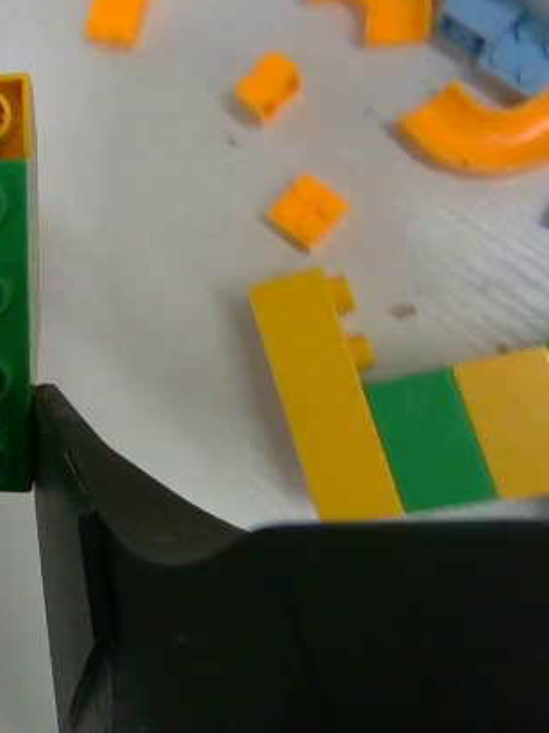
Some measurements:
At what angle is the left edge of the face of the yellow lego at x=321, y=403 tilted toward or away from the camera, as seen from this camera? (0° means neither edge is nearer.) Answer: 2° away.
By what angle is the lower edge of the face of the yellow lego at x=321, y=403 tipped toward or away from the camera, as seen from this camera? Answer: 3° away.
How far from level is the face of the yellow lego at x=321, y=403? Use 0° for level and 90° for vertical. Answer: 1°.
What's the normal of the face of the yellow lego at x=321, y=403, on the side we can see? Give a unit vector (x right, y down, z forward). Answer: x=-0.09, y=0.00, z=-1.00
